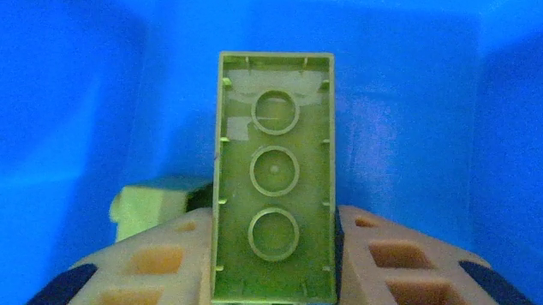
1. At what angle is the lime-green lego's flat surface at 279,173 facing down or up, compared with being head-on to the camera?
0°.
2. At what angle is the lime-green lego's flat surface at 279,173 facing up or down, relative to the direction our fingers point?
Up by 38°.
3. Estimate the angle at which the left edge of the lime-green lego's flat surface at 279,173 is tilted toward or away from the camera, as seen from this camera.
0°.
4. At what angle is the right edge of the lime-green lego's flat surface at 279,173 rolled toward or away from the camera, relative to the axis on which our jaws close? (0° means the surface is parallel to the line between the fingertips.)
Toward the camera by 1°.
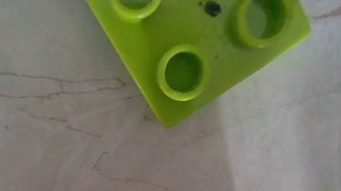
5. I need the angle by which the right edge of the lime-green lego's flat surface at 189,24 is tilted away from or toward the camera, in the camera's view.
Away from the camera by 8°.
